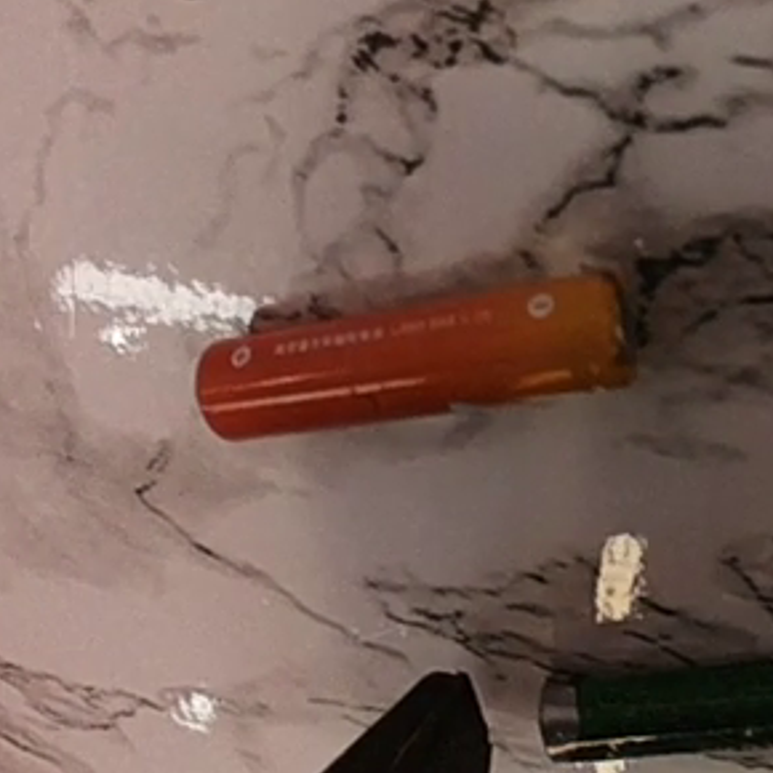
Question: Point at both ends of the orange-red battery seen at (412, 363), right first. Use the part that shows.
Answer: (625, 325) and (198, 400)

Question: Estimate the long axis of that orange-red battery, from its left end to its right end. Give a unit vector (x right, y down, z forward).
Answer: x=0.88, y=-0.15, z=-0.46

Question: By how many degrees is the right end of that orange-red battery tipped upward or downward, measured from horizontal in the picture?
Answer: 10 degrees up.

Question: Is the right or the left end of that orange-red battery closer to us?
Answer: Right.

